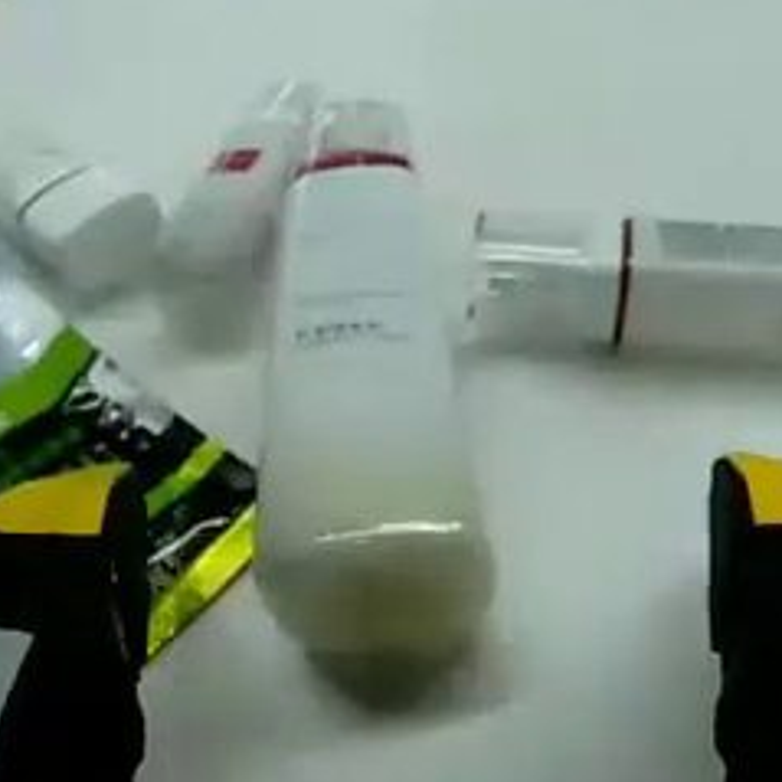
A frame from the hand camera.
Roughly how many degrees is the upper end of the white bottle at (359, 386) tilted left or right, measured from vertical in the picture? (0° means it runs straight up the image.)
left by 4 degrees
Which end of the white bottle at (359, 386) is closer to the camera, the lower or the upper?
lower
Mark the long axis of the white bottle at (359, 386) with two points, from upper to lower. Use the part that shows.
(343, 102) and (384, 665)
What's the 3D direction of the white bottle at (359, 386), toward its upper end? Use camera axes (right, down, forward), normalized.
[-0.08, -0.75, 0.66]
